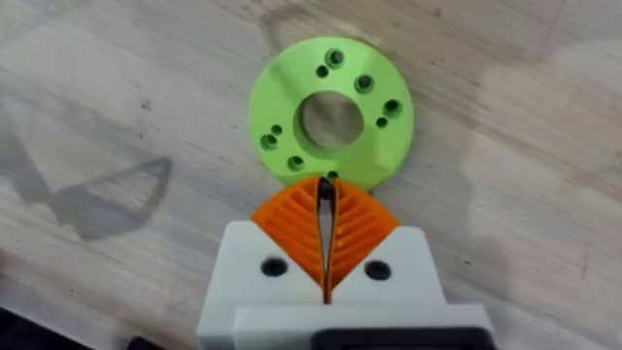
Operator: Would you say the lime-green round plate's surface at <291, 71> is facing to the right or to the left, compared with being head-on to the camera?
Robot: left
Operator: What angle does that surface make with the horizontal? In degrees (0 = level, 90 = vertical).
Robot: 1 degree
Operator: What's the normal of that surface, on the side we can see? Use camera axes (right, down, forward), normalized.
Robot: [-0.14, 0.40, -0.90]
